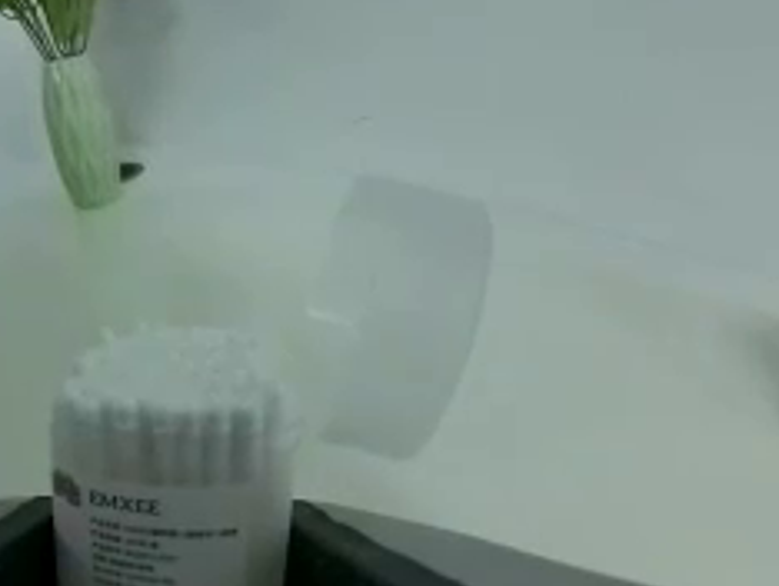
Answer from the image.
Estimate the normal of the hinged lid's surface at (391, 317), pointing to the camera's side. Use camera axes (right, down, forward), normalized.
x=0.05, y=-0.82, z=-0.56
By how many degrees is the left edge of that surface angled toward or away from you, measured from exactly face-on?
Toward by 5 degrees.
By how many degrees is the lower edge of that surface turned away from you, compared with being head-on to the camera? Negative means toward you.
-53
